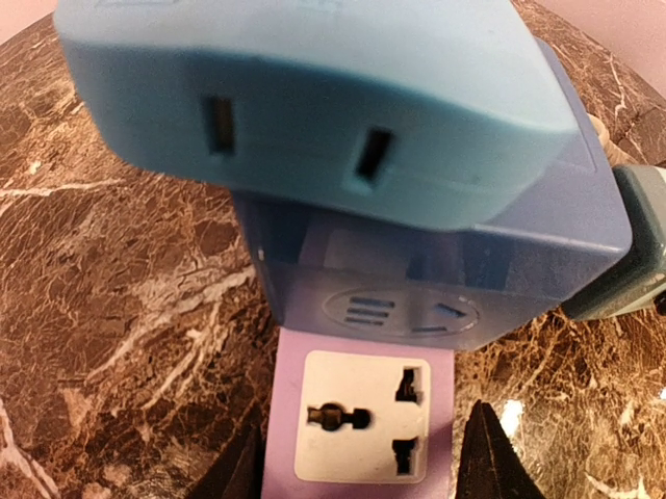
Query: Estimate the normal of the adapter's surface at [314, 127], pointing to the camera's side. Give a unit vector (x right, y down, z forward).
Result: (-0.11, 0.83, -0.55)
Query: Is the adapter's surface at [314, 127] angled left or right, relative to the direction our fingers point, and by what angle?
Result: Left by 9 degrees
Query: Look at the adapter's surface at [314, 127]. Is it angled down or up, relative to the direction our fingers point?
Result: Down
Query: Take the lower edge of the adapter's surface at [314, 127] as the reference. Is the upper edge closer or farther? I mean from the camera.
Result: Closer
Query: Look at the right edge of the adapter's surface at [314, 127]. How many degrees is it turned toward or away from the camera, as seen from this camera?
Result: Toward by 10 degrees
